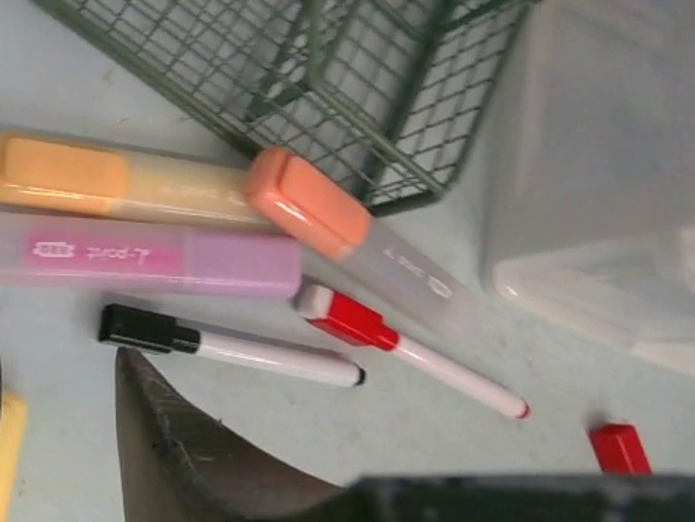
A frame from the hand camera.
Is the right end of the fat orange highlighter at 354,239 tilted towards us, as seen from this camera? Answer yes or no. no
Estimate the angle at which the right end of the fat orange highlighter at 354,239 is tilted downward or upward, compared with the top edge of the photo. downward by 38°
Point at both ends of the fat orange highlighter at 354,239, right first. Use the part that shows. 466,326 and 253,161
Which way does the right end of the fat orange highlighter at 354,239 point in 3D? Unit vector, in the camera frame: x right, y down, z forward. (0.57, 0.46, 0.68)
